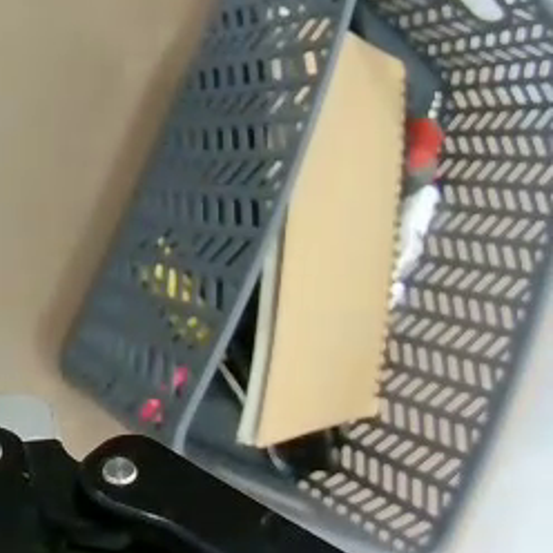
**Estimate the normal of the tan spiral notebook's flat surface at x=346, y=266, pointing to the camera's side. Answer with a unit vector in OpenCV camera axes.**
[0.74, 0.13, -0.66]

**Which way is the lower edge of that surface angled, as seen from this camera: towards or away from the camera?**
away

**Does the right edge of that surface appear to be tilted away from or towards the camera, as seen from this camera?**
away

